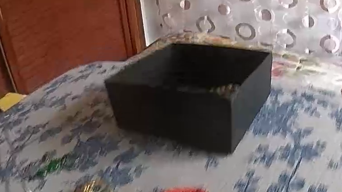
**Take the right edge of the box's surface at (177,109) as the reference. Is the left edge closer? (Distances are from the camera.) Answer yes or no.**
No

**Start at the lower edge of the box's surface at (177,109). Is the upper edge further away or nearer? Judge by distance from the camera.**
Nearer

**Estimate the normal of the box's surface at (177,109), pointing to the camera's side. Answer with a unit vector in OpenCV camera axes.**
x=-0.52, y=0.42, z=-0.74

